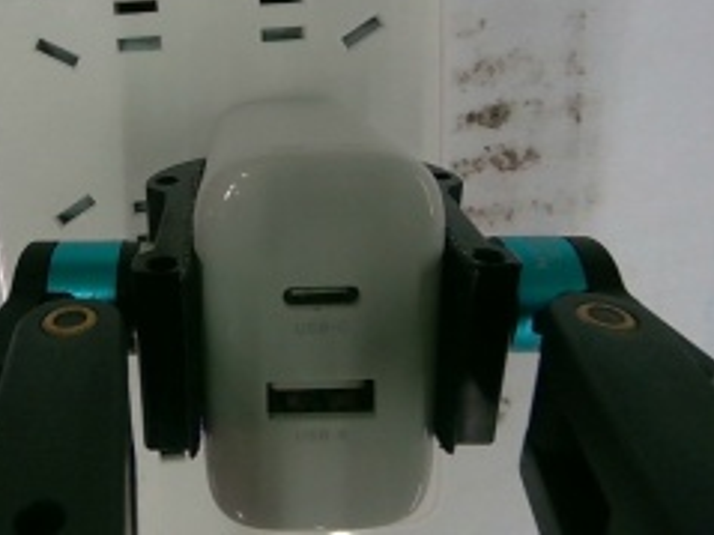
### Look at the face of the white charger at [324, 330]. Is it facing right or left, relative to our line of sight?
right

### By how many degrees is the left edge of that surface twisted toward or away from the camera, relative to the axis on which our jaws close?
2 degrees toward

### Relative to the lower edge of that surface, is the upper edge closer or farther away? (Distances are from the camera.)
closer

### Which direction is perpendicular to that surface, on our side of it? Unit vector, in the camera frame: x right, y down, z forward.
(0.22, 0.31, -0.92)

